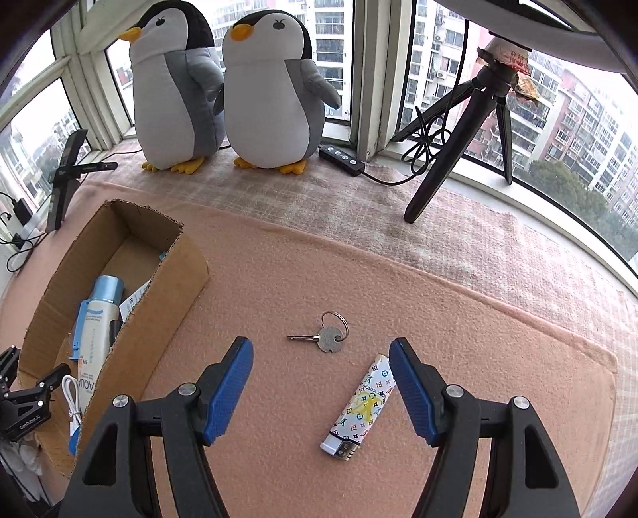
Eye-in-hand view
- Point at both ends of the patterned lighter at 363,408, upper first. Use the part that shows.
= 390,357 and 333,457
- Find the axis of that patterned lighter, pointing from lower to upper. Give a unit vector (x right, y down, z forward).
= x=0.51, y=-0.72, z=0.46
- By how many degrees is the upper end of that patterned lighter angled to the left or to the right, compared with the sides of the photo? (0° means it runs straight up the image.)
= Right by 30°.
